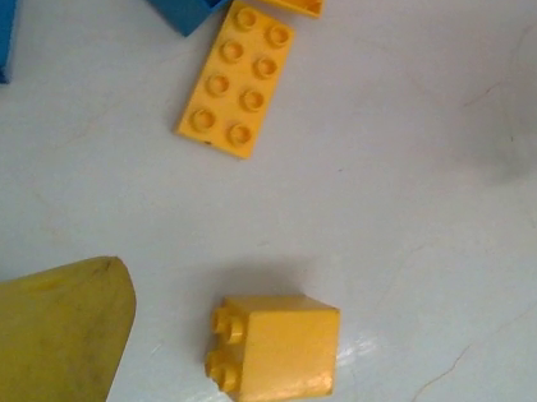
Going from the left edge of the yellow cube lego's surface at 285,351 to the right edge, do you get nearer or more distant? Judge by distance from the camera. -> More distant.
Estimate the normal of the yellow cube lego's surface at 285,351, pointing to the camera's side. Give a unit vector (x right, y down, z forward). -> (0.35, 0.04, -0.93)
